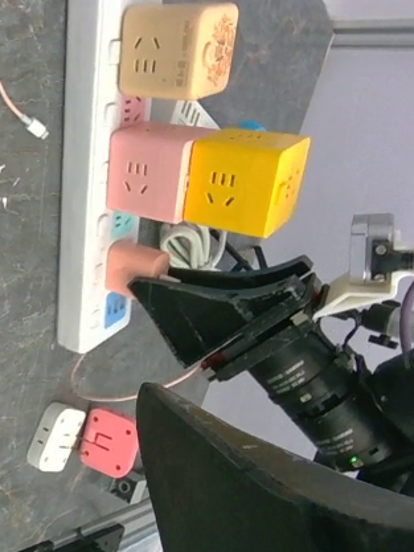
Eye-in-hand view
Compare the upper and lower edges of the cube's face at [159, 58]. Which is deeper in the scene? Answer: The lower edge
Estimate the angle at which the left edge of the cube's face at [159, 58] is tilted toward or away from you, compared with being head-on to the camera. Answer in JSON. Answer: {"direction": "away", "degrees": 26}
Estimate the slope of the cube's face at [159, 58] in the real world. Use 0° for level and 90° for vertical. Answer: 87 degrees
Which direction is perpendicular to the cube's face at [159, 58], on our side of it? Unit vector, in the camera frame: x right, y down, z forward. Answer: (-0.39, 0.40, -0.83)
